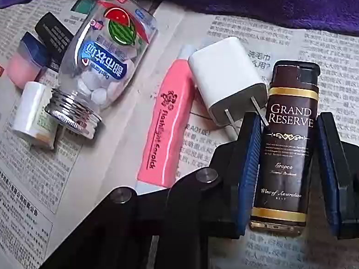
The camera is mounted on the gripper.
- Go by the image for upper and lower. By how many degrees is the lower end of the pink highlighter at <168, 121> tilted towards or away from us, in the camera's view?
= Towards us by 18 degrees.
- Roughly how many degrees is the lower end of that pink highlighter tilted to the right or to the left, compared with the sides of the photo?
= To the left by 14 degrees.
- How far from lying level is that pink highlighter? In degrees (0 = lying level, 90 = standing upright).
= 1 degree.
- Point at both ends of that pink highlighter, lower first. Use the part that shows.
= <152, 198> and <189, 45>
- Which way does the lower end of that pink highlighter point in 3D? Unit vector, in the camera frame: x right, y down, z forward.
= (-0.23, 0.94, -0.25)
